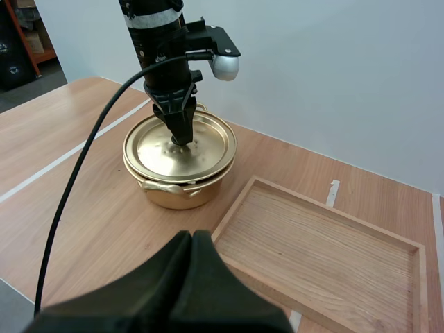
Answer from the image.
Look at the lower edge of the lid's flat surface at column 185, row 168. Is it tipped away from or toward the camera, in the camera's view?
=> Toward the camera.
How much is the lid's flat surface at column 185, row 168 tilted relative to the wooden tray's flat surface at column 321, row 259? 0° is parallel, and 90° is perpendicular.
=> 1°.
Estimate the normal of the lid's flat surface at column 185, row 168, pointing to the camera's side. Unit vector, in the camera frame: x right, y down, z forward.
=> [0.06, -0.74, -0.67]
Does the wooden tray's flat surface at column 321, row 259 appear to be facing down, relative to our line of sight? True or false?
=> False.
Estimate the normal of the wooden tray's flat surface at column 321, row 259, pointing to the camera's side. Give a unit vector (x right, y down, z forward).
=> [0.06, -0.73, -0.69]
